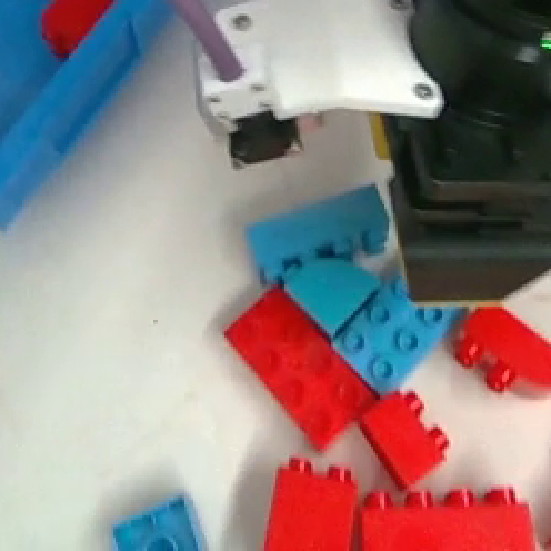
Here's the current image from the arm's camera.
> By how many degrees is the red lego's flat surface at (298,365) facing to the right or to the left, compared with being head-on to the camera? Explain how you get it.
Normal (right, down, forward): x=-0.06, y=-0.28, z=-0.96
Result: left by 2°
